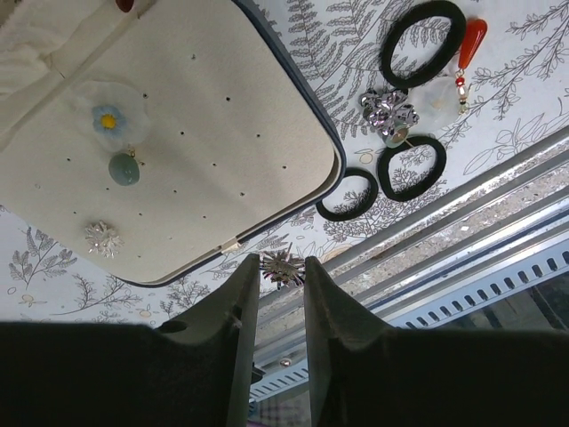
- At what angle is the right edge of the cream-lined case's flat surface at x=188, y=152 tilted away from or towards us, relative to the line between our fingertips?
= 3 degrees away
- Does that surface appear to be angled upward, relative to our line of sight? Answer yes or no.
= no
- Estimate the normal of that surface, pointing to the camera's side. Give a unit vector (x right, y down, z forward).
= (0.05, 0.64, -0.77)
